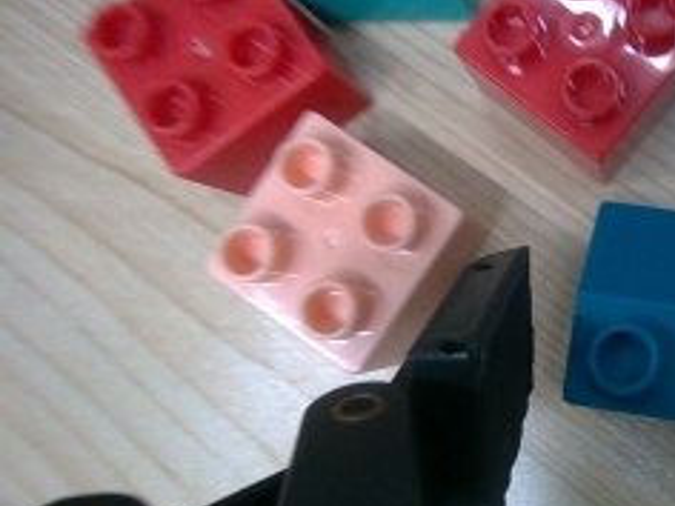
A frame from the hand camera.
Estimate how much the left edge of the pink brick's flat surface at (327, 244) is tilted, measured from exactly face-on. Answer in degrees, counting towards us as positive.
-27
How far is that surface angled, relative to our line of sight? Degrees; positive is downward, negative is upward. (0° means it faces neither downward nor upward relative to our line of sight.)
-5
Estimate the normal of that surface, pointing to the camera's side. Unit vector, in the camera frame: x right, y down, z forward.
(-0.44, -0.07, -0.90)
